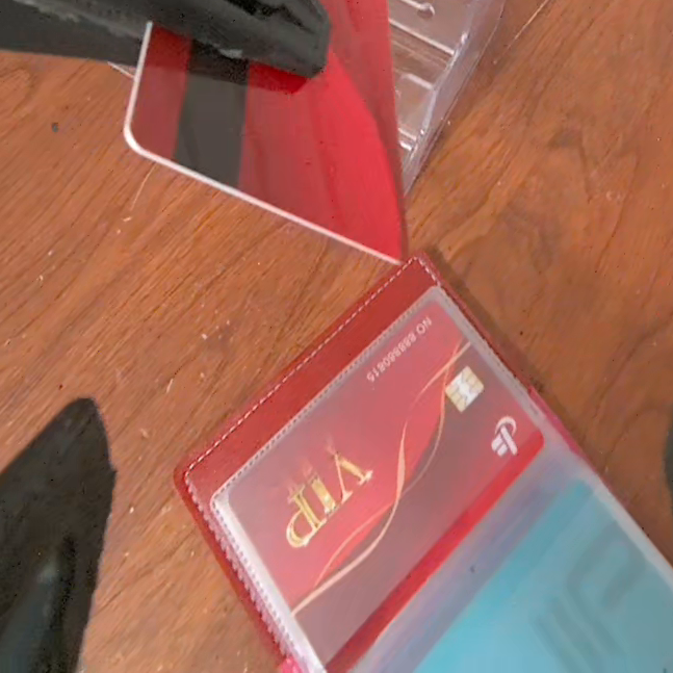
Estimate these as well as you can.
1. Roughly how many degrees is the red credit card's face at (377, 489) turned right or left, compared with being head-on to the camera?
0 deg
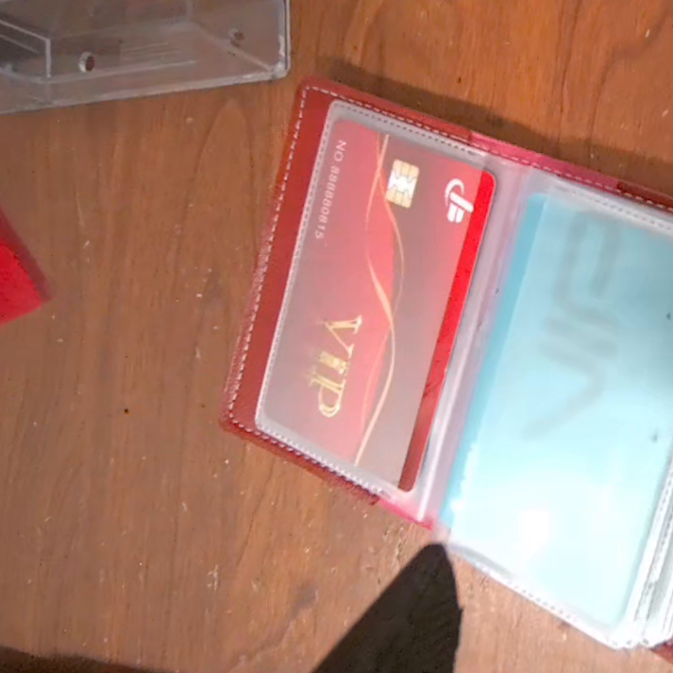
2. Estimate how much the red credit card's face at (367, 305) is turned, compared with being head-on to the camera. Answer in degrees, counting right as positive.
-41
